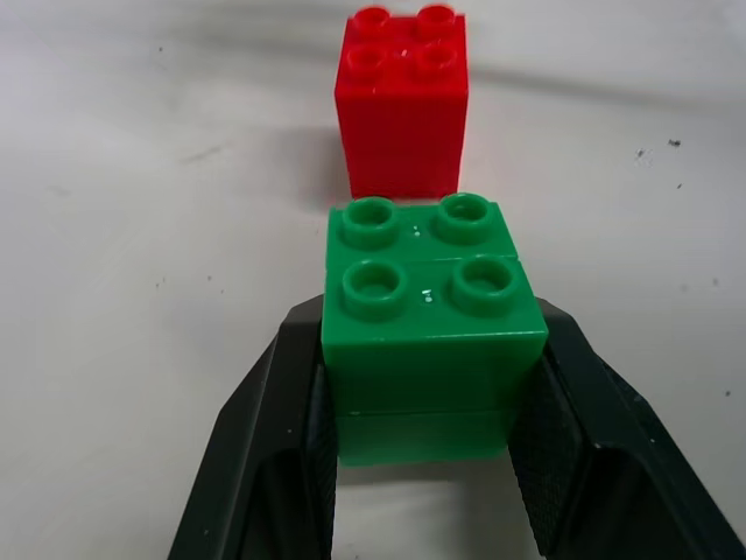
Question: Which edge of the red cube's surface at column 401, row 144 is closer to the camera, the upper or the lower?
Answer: Upper.

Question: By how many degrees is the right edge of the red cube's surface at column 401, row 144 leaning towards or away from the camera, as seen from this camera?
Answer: 0 deg.

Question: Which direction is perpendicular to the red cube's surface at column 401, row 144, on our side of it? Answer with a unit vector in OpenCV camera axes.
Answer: (-0.04, 0.83, -0.55)

